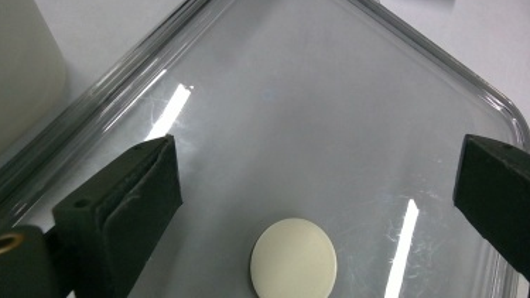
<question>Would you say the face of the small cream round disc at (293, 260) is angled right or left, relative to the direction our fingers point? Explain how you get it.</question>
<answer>Normal (right, down, forward): (0.25, -0.27, -0.93)
Fingers: (0.07, -0.36, 0.93)
Result: right</answer>
